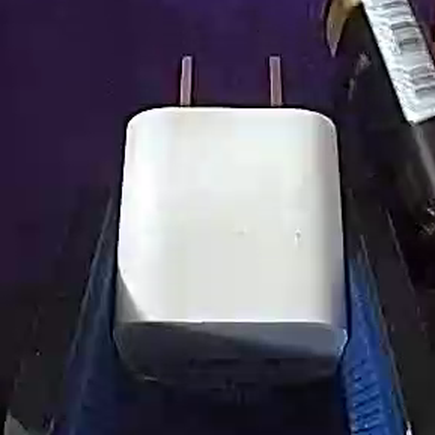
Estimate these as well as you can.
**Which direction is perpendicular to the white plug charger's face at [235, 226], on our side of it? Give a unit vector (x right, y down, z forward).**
(-0.07, -0.34, -0.94)

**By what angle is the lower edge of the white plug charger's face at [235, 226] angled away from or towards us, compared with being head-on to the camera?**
19 deg towards.

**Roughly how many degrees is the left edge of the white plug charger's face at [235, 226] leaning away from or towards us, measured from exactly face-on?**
3 deg away.

